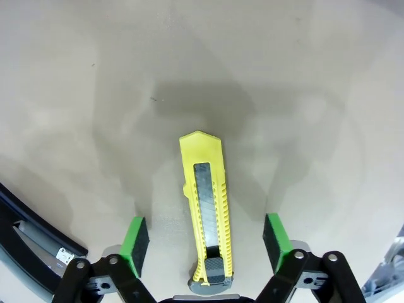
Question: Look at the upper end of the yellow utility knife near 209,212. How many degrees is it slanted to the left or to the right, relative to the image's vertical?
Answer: to the left by 7°

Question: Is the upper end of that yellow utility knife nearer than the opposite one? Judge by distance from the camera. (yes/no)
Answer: yes

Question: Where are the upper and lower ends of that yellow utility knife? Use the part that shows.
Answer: 199,131 and 219,293

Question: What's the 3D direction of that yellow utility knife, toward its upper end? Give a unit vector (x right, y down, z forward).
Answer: [-0.12, -0.93, -0.35]

